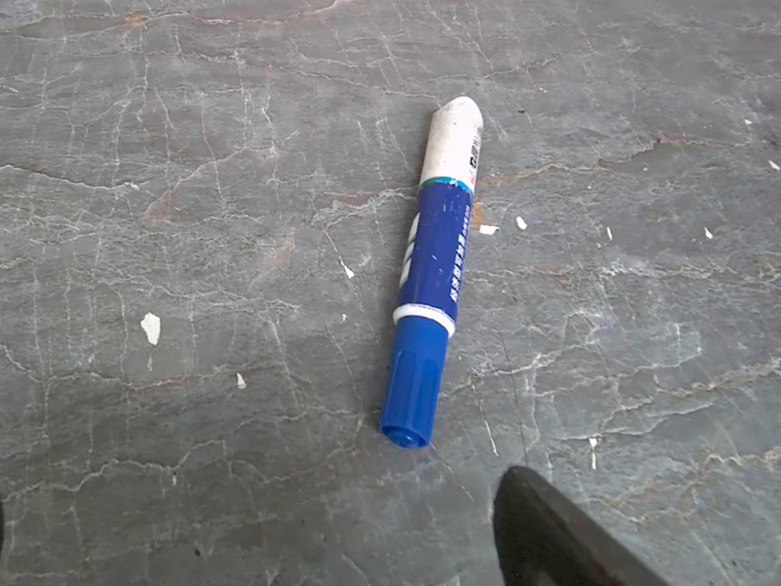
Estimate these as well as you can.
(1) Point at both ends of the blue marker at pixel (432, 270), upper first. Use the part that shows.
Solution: (459, 96) and (405, 447)
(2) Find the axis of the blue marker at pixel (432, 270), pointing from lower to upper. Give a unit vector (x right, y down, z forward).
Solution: (0.19, -0.86, 0.47)
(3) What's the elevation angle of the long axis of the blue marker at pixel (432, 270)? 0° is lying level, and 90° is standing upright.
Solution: 2 deg
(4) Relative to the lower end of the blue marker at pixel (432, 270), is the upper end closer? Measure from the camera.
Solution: no
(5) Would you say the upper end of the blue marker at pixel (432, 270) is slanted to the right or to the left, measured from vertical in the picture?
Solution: right
